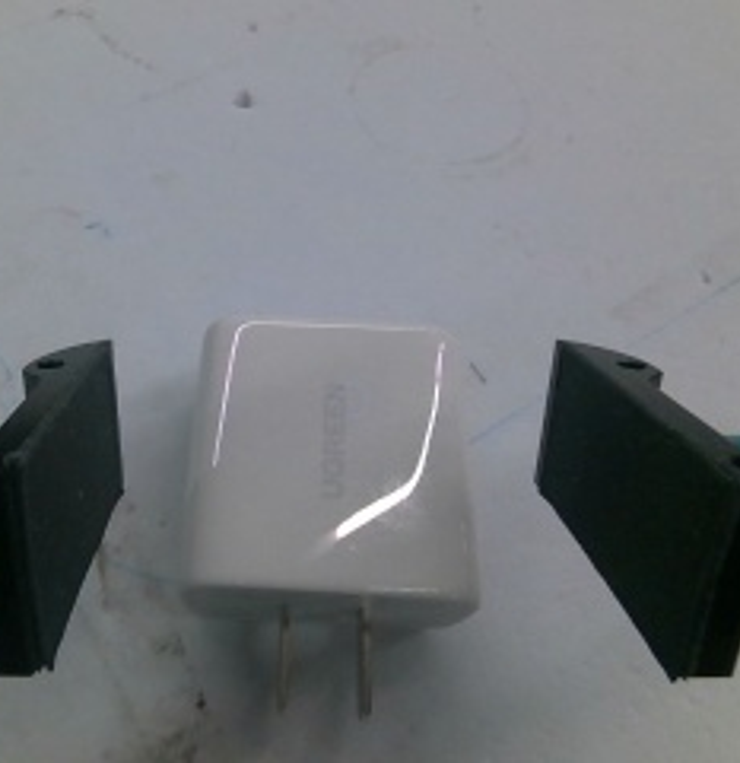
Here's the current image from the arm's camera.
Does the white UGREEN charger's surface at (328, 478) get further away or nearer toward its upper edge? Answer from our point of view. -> further away
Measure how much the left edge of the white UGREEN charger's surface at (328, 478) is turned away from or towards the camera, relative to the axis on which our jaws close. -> towards the camera by 2 degrees
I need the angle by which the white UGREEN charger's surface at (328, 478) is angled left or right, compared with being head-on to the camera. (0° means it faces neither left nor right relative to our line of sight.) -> right by 7 degrees
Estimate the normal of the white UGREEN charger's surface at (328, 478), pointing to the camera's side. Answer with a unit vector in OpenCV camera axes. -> x=0.15, y=-0.49, z=-0.86
